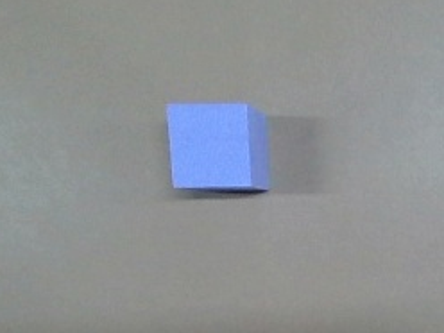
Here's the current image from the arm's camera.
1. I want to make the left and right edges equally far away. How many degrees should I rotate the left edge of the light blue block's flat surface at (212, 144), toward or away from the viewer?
Turn it 16° toward the viewer
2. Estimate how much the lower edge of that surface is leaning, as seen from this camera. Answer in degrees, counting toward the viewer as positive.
3
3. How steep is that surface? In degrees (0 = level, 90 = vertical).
2°
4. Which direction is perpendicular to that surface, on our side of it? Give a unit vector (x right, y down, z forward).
[-0.27, -0.02, -0.96]
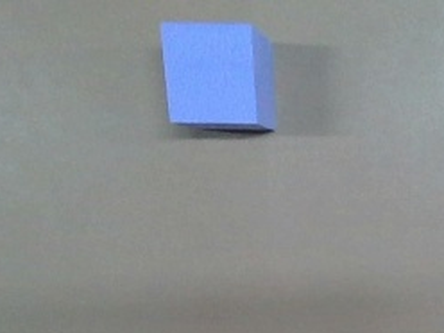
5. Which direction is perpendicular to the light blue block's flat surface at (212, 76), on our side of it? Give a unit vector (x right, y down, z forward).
[-0.26, 0.03, -0.97]
